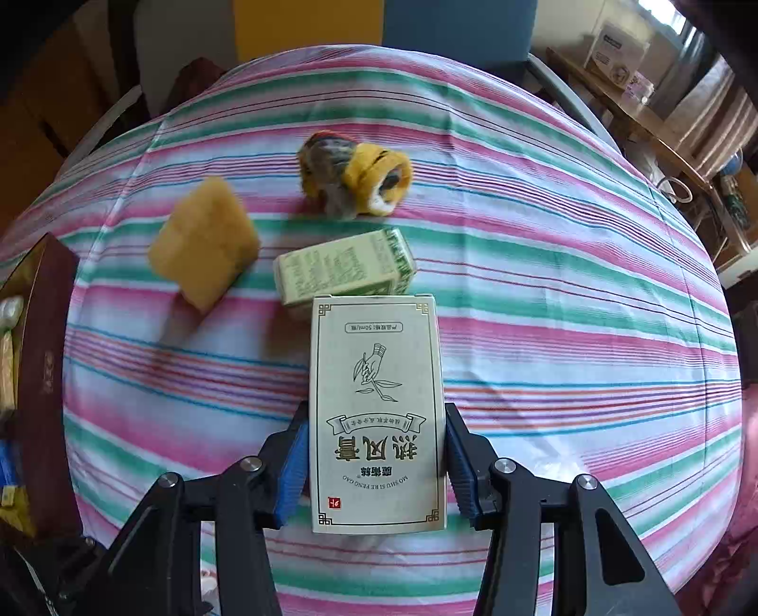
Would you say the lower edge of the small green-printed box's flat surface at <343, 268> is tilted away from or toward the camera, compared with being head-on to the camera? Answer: toward the camera
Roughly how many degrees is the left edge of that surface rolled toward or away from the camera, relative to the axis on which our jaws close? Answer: toward the camera by 3°
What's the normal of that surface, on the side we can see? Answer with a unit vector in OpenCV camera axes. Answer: (0.07, -0.33, -0.94)
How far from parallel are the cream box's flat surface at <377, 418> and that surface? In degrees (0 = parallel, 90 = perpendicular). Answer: 4°
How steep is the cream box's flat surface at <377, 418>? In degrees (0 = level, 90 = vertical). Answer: 3°
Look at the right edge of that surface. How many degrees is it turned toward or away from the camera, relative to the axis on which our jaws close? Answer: 0°
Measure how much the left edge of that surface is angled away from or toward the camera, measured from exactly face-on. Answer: 0°
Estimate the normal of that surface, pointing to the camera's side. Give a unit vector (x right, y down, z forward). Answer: (0.01, -0.37, -0.93)
